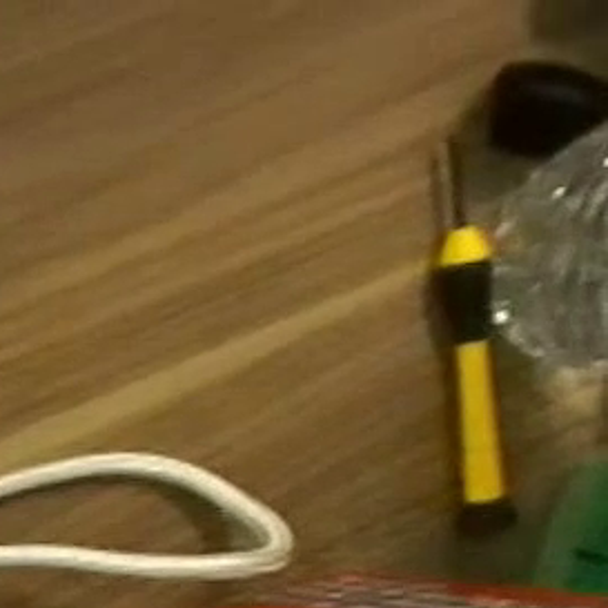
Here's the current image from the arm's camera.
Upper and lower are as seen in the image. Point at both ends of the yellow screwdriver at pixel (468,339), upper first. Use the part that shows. (447,140) and (487,533)
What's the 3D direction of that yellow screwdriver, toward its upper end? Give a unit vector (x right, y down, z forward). [-0.17, -0.98, 0.01]
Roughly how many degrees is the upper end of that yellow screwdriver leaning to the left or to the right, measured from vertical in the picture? 6° left
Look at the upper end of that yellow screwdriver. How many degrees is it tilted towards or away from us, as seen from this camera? 1° towards
